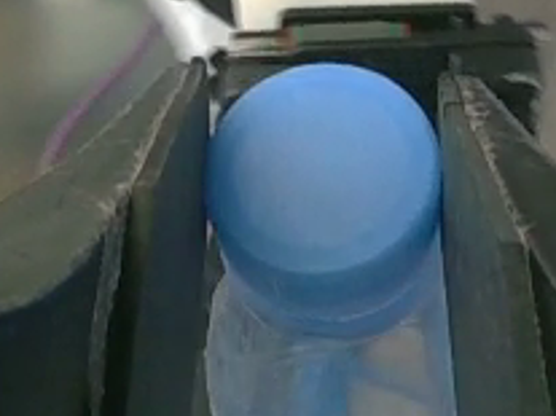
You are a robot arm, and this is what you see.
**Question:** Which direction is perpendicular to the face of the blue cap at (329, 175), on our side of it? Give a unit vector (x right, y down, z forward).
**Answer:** (-0.06, -0.34, -0.94)

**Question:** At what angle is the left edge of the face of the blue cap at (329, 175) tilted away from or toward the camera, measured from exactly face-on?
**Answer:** 1° away from the camera

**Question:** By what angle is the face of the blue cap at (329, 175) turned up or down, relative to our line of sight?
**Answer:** 22° up

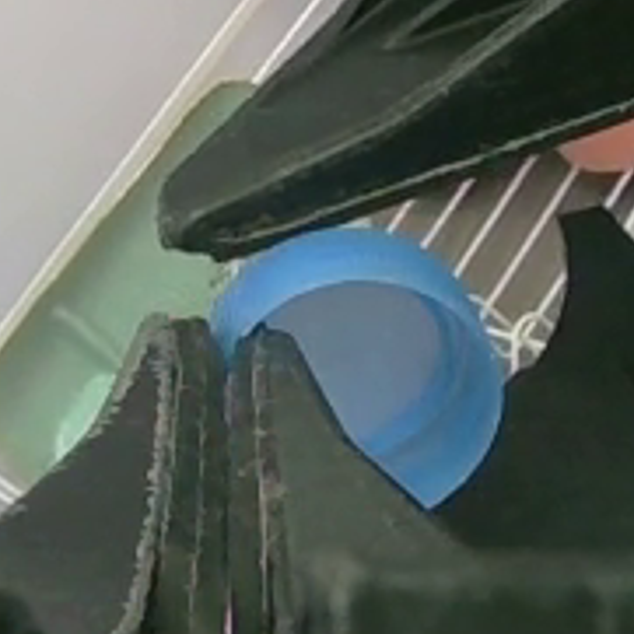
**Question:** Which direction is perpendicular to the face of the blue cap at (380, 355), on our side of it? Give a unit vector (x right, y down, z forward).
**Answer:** (0.16, 0.42, -0.89)

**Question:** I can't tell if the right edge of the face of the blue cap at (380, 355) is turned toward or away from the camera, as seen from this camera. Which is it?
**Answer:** away from the camera

